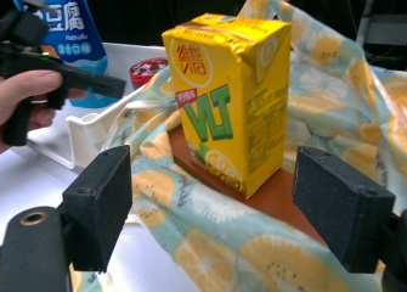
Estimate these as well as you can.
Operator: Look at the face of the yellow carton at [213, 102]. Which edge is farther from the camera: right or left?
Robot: the left edge
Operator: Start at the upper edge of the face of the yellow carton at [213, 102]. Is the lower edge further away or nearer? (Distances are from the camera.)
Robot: further away
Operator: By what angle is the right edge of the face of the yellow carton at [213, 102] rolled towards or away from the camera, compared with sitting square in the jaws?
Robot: 50 degrees towards the camera
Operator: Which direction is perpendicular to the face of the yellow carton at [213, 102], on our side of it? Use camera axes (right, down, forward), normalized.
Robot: x=-0.74, y=0.48, z=-0.48
